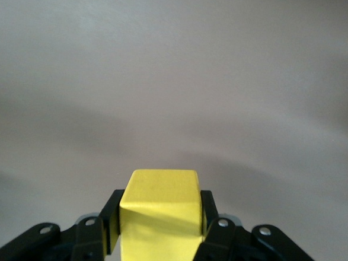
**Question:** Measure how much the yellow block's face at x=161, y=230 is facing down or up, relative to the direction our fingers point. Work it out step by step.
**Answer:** Normal (right, down, forward): x=0.01, y=0.24, z=-0.97
Fingers: x=0.01, y=-0.16, z=0.99
Result: 5 degrees down

